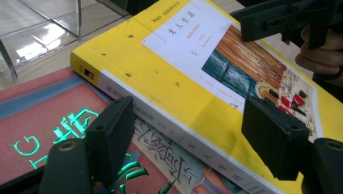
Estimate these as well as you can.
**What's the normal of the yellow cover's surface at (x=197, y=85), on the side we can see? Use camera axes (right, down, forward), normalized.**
[0.36, -0.51, -0.78]

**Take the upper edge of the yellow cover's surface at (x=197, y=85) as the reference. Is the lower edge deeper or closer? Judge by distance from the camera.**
closer

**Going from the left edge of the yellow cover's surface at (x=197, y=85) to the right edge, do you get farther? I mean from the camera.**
yes

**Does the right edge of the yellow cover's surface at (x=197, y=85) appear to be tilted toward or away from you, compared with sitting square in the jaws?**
away from me

